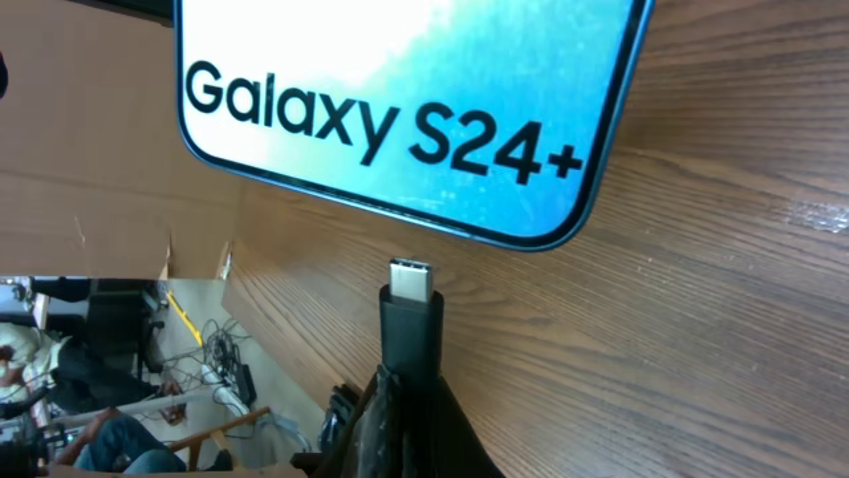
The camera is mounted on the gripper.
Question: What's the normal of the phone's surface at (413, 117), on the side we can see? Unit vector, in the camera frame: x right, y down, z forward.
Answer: [-0.34, 0.26, -0.91]

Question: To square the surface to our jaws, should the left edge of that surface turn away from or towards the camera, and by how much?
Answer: Turn it 20° towards the camera.

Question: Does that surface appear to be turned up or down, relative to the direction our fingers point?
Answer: Up.

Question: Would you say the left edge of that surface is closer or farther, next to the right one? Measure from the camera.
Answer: Farther.

